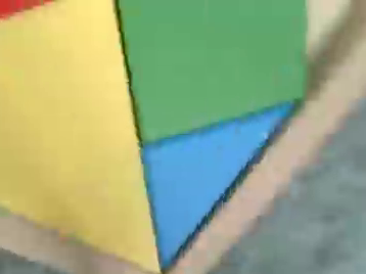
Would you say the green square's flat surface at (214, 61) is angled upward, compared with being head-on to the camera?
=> no
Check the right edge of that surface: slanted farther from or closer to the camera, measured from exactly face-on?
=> farther from the camera
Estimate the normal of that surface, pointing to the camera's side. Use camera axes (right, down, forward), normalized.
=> x=0.35, y=0.31, z=-0.88
